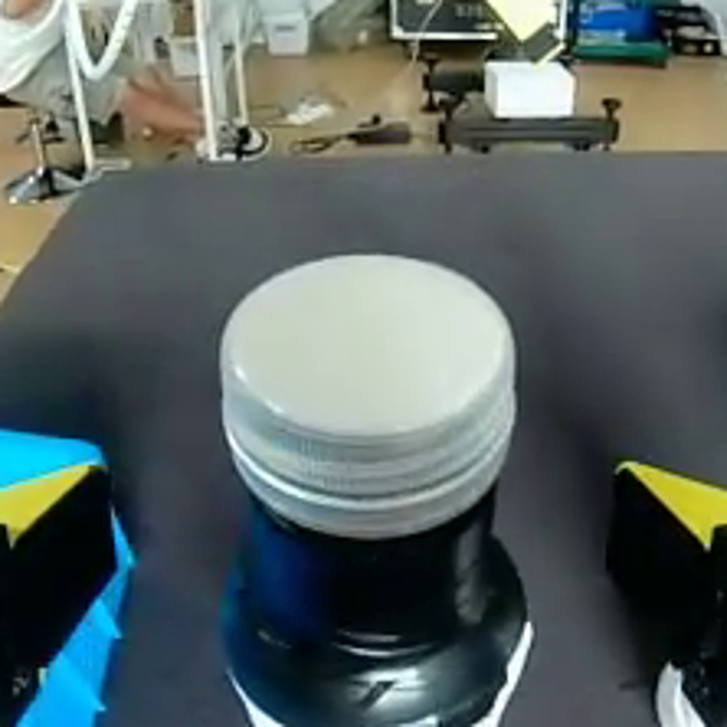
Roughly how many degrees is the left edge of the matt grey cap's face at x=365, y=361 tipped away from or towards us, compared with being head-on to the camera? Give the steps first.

Normal (right, down, forward): [-0.01, -0.70, -0.71]
Result: away from us by 1°

